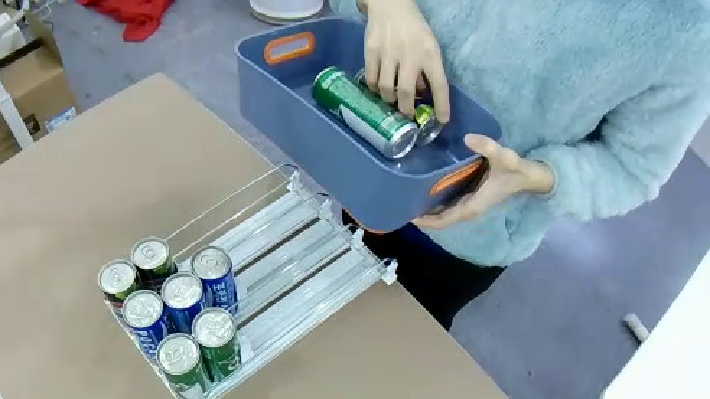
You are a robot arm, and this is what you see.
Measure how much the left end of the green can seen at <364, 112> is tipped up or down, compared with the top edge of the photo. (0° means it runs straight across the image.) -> 38° up
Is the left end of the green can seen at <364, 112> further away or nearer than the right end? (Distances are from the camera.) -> Further away
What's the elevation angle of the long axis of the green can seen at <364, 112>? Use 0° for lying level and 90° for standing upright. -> 0°
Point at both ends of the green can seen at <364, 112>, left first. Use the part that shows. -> <317, 76> and <410, 150>
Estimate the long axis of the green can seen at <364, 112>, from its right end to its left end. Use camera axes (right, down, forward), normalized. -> (-0.67, -0.64, 0.38)
